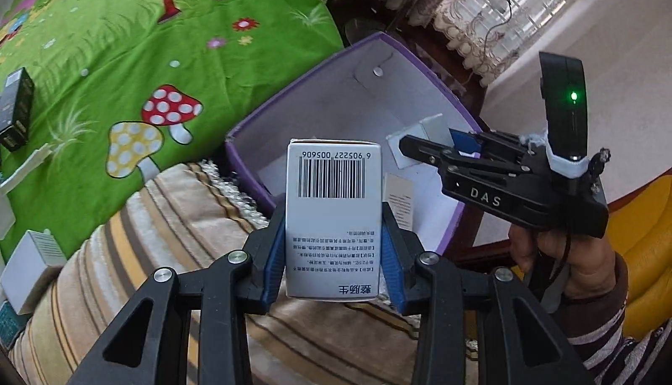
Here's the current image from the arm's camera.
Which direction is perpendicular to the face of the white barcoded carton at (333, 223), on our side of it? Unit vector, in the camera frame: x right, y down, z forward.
x=0.03, y=-0.01, z=-1.00
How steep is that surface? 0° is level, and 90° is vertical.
25°
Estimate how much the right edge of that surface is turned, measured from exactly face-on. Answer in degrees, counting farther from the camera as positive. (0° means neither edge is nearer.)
1
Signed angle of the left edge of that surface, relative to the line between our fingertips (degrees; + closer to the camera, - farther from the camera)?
0
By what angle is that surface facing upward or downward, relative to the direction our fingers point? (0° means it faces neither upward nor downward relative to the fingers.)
up by 28°
